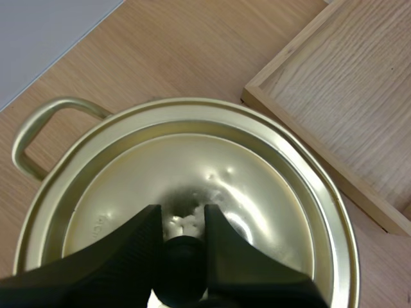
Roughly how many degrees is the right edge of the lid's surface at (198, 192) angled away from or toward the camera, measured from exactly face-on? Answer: Toward the camera by 4°
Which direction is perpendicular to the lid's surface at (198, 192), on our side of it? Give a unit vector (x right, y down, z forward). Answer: x=-0.04, y=-0.15, z=-0.99
